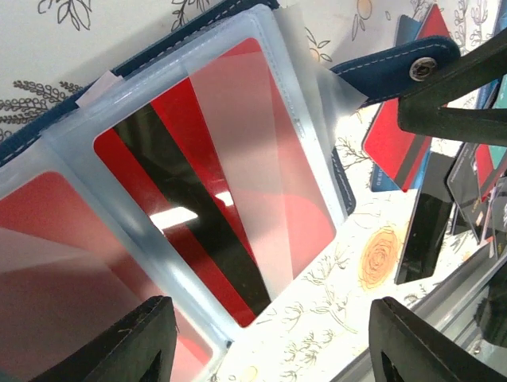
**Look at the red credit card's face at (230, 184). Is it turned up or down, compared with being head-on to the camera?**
Down

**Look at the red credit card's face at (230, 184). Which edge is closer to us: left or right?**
Left

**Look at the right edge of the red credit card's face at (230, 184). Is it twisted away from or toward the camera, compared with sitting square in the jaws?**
Away

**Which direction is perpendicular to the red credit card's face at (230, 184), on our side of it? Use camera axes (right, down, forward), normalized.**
(0.56, 0.25, -0.79)

